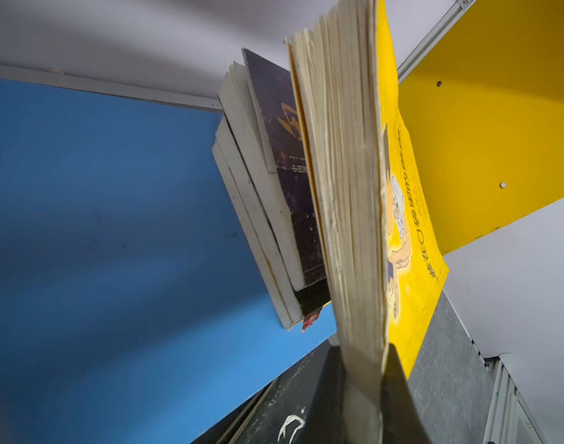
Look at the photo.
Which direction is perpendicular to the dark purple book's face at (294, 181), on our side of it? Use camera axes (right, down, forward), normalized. x=0.61, y=-0.26, z=-0.75
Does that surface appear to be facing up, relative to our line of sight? yep
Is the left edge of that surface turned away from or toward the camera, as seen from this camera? toward
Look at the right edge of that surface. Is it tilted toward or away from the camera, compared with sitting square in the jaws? away
